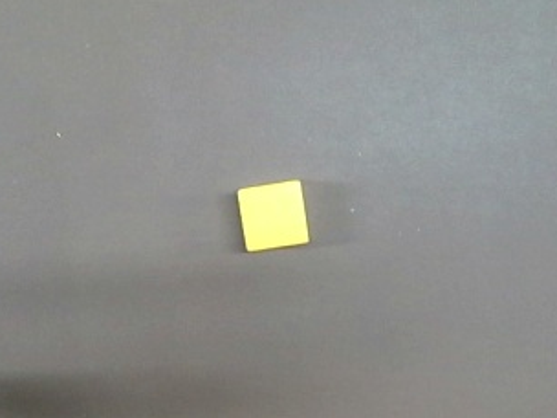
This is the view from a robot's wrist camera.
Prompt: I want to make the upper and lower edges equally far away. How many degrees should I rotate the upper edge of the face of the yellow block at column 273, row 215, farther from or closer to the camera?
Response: 0 degrees

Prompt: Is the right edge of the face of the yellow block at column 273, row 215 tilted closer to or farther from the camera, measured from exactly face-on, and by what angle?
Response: Closer by 7 degrees

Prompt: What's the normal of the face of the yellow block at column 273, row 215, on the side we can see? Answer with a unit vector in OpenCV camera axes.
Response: (-0.11, 0.00, -0.99)

